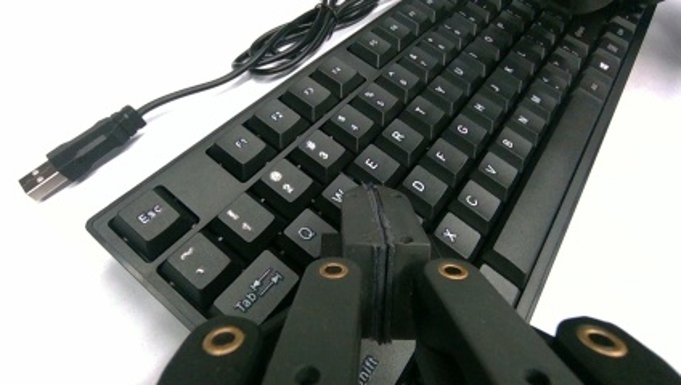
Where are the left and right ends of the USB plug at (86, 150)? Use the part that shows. (26, 193) and (138, 113)
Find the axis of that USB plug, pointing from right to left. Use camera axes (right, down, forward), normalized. (-0.62, 0.68, -0.39)
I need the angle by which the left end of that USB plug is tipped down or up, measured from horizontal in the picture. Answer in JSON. {"direction": "down", "degrees": 35}
